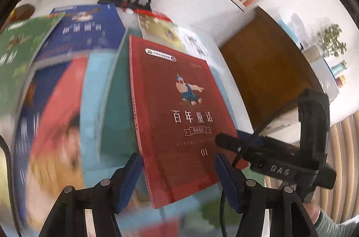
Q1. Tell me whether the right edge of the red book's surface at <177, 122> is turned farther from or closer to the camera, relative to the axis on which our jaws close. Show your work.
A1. Normal (right, down, forward): [0.56, -0.38, -0.73]
Line between the fingertips: [1.00, 0.01, 0.02]
Result: Farther

